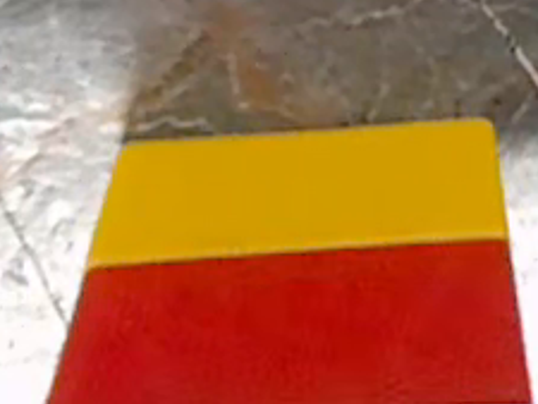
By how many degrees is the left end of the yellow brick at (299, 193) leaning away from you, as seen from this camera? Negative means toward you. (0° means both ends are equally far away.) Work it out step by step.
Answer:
Ends: left (88, 210); right (501, 176)
Axis, right to left (right, down, forward): [-1.00, 0.06, 0.06]
Result: 2
